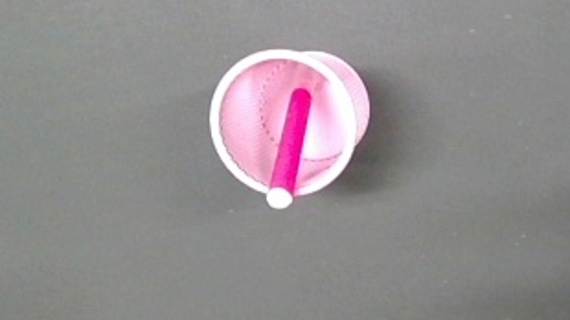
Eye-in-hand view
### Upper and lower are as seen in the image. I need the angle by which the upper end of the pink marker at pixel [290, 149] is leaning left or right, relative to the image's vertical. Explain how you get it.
Ends: upper [303, 88]; lower [278, 209]
Result: Right by 12 degrees.

